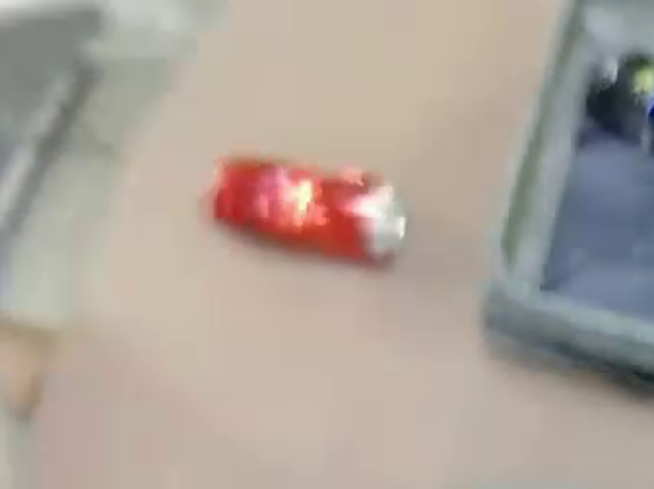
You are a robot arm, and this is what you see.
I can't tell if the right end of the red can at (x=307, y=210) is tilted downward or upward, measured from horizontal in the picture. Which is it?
Downward
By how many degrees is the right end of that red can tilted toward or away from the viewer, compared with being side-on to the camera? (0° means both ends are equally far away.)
22 deg toward the viewer
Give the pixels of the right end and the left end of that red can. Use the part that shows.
(x=403, y=235) and (x=211, y=188)
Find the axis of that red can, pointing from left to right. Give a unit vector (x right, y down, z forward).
(0.91, 0.26, -0.33)
